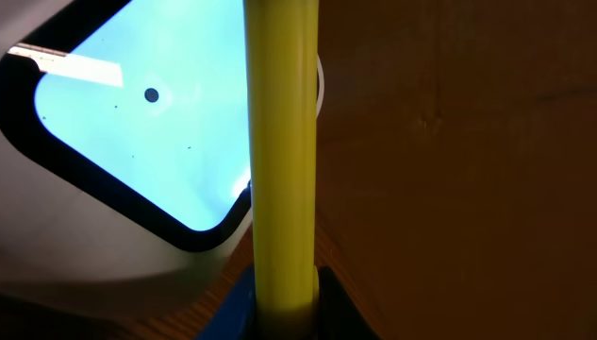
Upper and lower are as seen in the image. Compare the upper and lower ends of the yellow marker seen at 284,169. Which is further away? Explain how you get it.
Ends: lower 285,338; upper 282,0
Axis, upper to lower (right, down, forward): [0.00, 0.97, 0.26]
Result: the lower end
